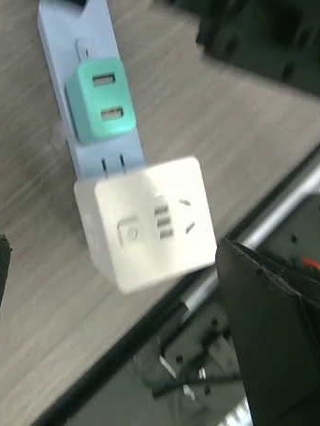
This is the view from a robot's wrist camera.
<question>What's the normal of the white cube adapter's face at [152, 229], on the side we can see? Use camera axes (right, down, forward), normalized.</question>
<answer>x=0.40, y=0.07, z=-0.92</answer>
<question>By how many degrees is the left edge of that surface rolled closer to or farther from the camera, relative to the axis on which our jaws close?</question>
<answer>17 degrees closer</answer>
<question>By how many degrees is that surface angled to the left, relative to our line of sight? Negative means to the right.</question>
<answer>-22</answer>
